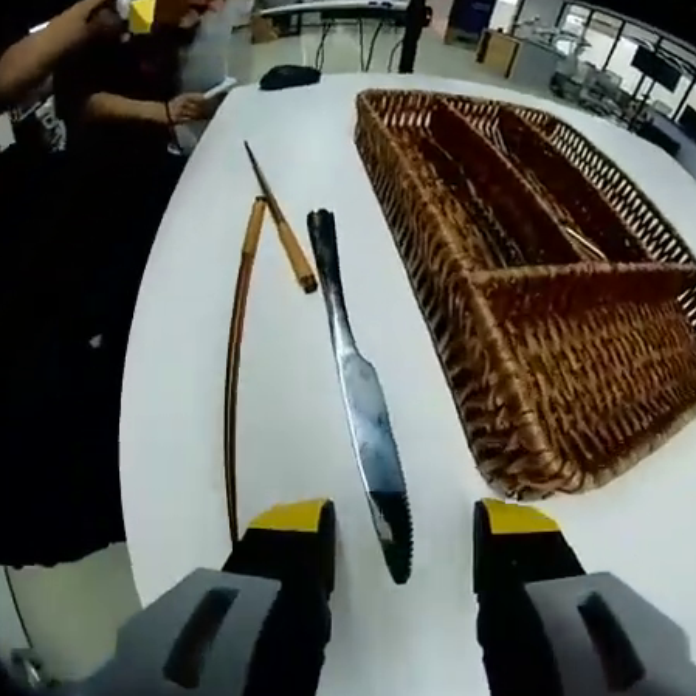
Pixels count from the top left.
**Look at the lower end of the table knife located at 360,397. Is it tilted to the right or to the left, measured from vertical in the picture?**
right

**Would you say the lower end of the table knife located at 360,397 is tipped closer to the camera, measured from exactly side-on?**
yes

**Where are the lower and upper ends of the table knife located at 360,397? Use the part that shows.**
413,581 and 318,210

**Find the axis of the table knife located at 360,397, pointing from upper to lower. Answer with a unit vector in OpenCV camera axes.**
x=0.21, y=0.86, z=-0.46

